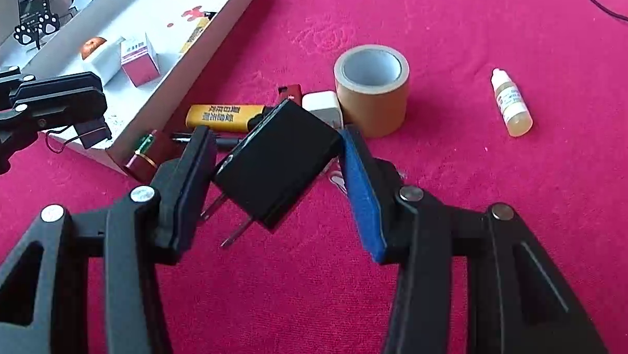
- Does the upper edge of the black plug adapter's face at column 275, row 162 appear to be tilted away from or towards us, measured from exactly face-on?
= away from us
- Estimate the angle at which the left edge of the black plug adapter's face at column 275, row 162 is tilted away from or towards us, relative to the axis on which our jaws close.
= away from us by 3 deg
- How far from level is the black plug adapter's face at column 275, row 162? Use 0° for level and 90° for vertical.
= 22 deg
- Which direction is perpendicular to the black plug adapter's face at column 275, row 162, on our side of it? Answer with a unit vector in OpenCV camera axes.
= (0.06, -0.14, -0.99)
